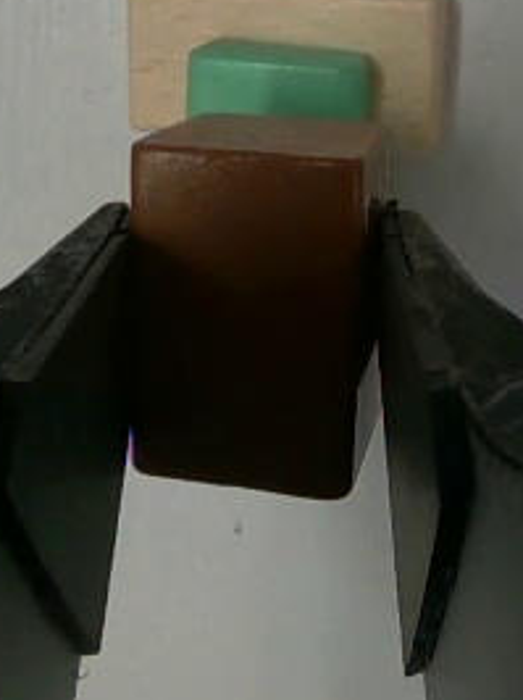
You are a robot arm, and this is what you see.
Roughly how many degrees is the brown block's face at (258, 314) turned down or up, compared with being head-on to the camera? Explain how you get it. Normal (right, down, forward): [-0.18, 0.30, -0.94]
Result: 16° down.
